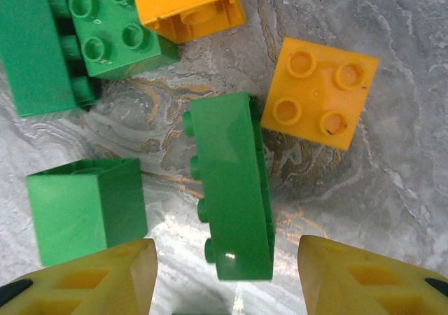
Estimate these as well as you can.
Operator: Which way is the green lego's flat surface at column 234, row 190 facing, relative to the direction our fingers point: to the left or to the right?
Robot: left
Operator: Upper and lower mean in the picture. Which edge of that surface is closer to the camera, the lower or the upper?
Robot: upper
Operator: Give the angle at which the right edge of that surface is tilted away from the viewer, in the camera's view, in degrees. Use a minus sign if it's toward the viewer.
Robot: -10
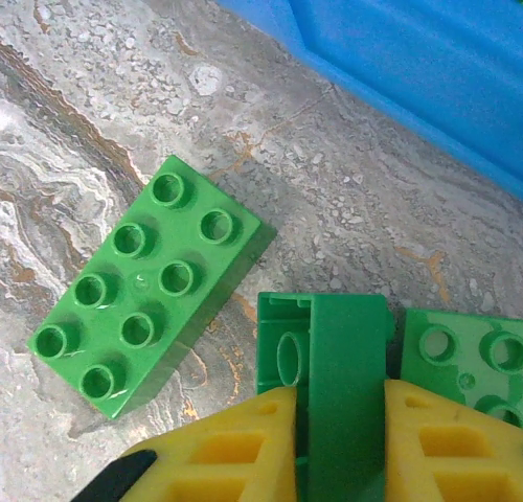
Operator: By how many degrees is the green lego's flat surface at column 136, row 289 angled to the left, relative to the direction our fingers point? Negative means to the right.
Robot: 4
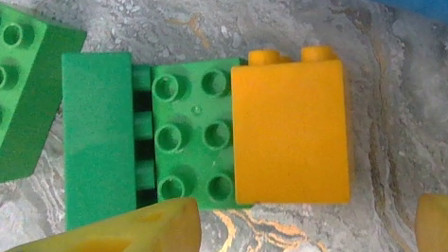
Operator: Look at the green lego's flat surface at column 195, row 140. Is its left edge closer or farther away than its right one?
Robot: farther away
